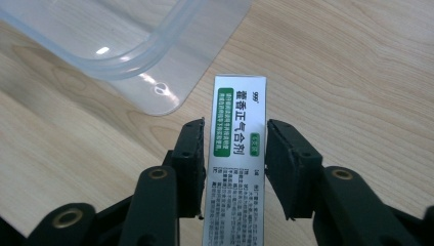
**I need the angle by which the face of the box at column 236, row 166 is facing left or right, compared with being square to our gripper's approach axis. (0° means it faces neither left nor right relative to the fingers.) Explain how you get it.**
Normal (right, down, forward): (-0.03, -0.24, -0.97)
Fingers: (-0.01, -0.31, 0.95)
Result: 3 degrees left

